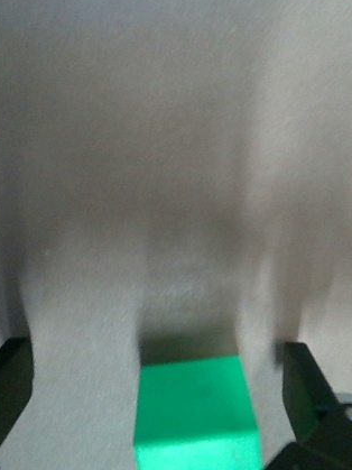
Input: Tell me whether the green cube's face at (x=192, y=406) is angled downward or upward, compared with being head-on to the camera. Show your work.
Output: Normal (right, down, forward): [-0.08, -0.95, -0.30]
Result: up
